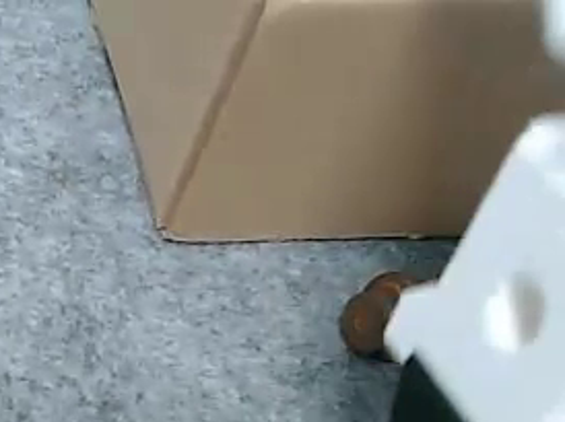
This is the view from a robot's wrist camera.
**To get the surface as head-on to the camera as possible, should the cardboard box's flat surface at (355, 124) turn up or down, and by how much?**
Turn it up by 48 deg.

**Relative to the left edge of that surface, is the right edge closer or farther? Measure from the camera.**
Farther.

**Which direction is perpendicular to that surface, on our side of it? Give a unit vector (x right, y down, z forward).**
[0.26, 0.75, -0.61]

